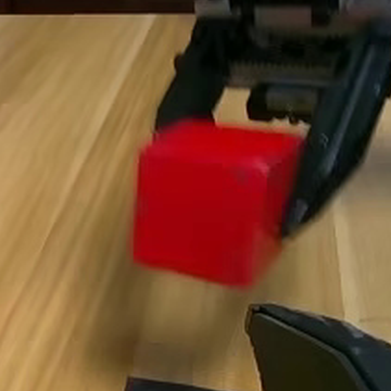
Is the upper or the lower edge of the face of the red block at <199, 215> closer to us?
upper
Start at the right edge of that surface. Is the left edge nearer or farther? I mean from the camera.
farther
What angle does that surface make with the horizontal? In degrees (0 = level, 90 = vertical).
80 degrees
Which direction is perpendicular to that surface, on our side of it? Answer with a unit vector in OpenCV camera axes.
x=-0.34, y=0.23, z=-0.91
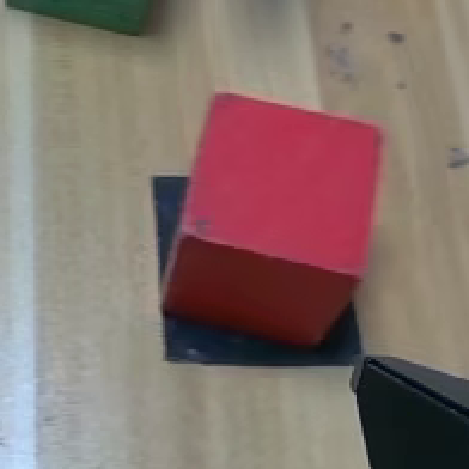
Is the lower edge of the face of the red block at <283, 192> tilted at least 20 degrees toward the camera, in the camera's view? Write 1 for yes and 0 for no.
1
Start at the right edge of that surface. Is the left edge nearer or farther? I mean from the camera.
nearer
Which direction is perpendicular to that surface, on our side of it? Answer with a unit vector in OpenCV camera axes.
x=0.17, y=-0.44, z=-0.88
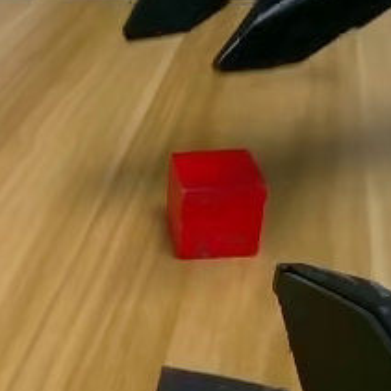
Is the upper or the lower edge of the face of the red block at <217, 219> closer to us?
upper
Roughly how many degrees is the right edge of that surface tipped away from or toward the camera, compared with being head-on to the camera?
away by 13 degrees
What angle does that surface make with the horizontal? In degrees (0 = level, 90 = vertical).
82 degrees
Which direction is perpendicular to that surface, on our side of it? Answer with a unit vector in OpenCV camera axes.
x=0.19, y=0.38, z=-0.91
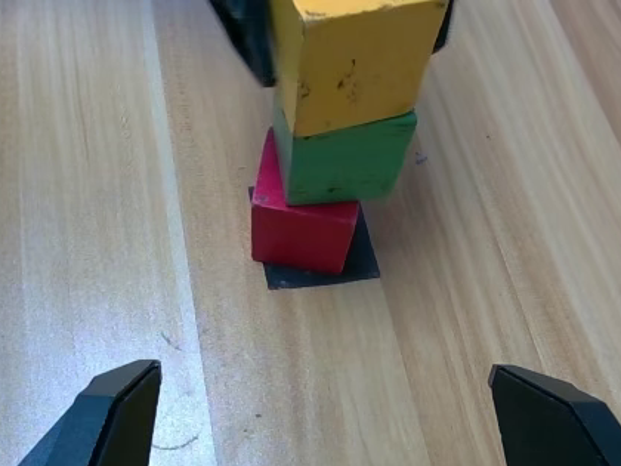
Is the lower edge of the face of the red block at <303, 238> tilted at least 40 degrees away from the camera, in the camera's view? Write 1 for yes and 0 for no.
1
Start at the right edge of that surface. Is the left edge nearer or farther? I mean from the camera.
farther
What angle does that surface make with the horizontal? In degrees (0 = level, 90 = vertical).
86 degrees
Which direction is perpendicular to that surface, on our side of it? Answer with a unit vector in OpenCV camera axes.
x=-0.12, y=0.77, z=-0.63
